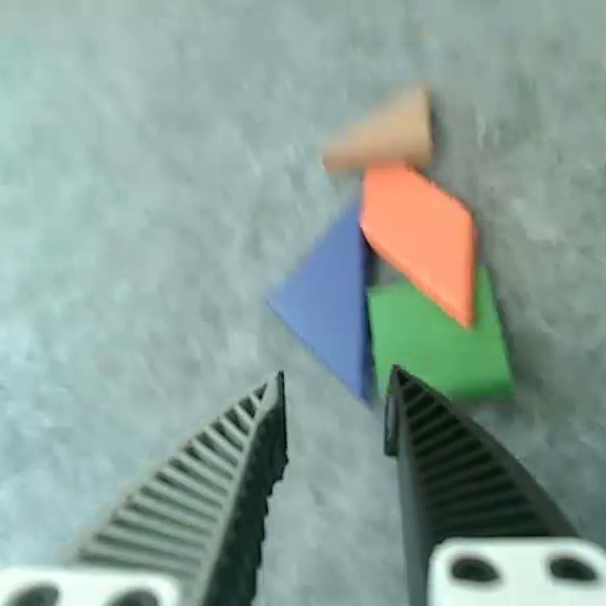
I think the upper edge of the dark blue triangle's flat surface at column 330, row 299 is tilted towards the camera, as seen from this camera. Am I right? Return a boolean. false
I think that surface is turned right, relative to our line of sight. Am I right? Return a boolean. false
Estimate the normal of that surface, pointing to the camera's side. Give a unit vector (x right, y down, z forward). (-0.34, -0.30, -0.89)
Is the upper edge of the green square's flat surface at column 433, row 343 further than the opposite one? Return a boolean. true
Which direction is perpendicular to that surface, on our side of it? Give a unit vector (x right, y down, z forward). (-0.32, -0.36, -0.87)
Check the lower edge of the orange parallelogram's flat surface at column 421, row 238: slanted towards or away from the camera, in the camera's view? towards the camera
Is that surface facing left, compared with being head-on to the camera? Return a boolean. true
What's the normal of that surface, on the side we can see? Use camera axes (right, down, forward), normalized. (-0.41, -0.39, -0.82)
